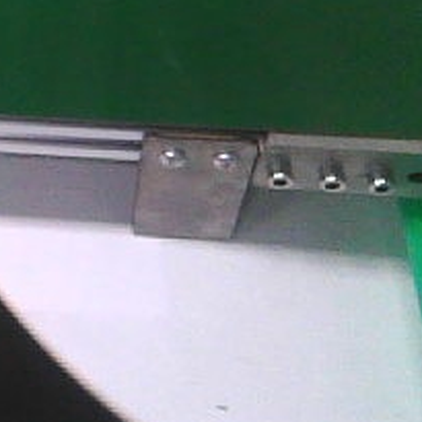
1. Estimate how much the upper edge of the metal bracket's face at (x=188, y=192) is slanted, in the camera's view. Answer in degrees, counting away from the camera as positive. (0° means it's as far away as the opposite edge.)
-61
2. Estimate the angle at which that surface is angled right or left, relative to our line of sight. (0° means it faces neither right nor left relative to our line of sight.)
1° right
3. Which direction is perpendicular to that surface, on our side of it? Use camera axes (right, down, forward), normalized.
x=0.01, y=0.88, z=-0.47
